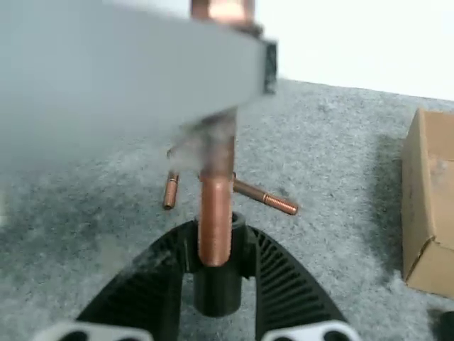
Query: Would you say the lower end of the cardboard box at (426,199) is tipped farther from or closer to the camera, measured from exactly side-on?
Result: Closer.
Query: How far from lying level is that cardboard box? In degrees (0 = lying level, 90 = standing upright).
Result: 1 degree.
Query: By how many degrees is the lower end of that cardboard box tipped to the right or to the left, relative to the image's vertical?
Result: Left by 2 degrees.
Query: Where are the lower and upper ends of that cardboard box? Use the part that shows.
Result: (422,292) and (430,109)
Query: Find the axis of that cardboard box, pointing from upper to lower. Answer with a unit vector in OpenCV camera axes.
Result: (-0.45, 0.58, -0.68)
